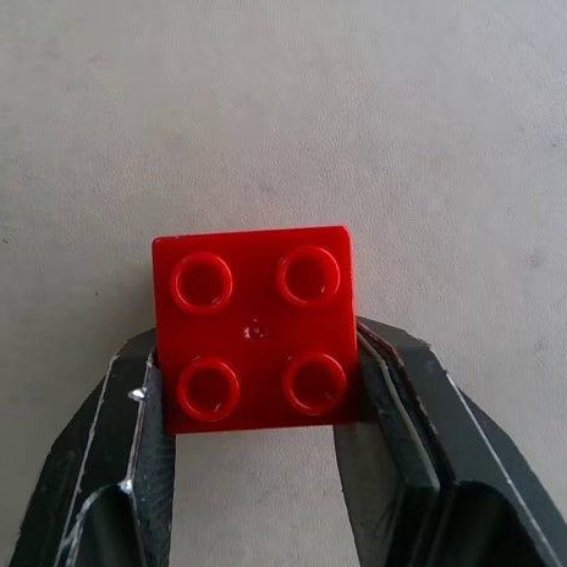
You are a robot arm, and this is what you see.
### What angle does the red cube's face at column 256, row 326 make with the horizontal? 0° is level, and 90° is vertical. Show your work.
Normal (right, down, forward): [0.08, -0.04, -1.00]
Up: [0.17, -0.10, -0.98]
Result: 6 degrees

